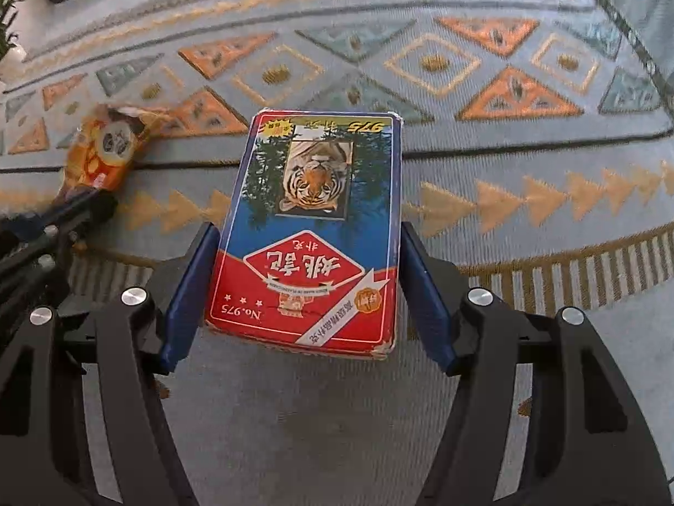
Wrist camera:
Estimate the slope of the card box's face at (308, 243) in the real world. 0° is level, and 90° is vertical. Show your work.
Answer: Normal (right, down, forward): x=-0.09, y=-0.31, z=-0.95
Up: x=-0.12, y=-0.26, z=-0.96
Result: 3°
